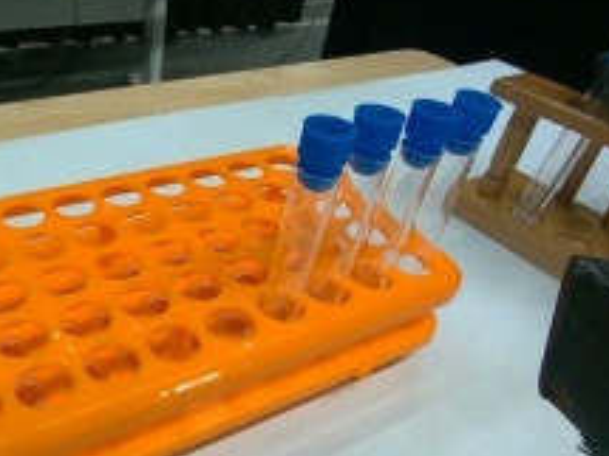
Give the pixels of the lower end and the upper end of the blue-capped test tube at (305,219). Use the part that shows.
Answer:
(277,318) and (334,116)
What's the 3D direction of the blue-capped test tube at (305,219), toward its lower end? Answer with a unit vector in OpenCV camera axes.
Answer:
[-0.21, 0.77, 0.60]
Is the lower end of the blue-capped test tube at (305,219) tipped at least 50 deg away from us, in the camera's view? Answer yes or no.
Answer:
no
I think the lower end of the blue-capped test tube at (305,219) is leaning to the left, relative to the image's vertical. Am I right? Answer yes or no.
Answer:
yes
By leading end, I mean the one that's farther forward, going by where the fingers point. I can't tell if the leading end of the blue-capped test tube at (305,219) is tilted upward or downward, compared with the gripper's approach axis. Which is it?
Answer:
down
